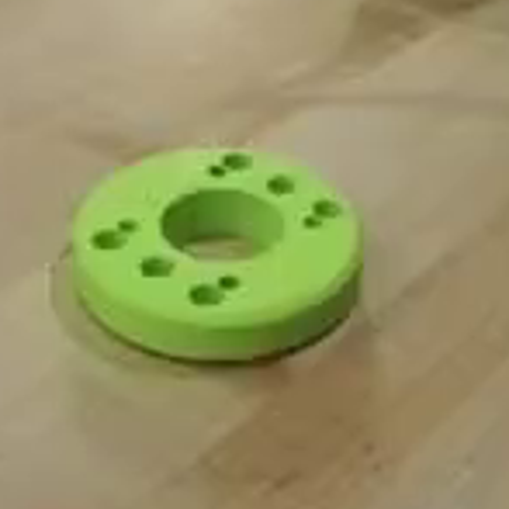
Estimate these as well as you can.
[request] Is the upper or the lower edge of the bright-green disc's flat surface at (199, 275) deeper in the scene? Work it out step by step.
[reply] Normal (right, down, forward): x=0.02, y=-0.77, z=-0.64
Result: the upper edge
